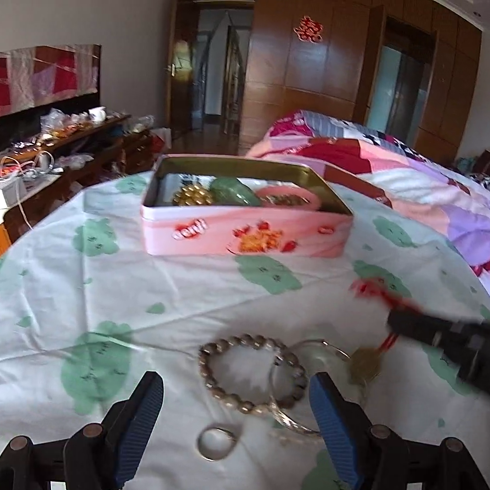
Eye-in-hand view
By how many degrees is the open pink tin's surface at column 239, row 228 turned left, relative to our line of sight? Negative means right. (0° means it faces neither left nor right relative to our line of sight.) -9
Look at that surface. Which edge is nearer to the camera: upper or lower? Upper
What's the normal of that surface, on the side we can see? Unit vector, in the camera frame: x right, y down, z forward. x=0.15, y=0.54, z=-0.83
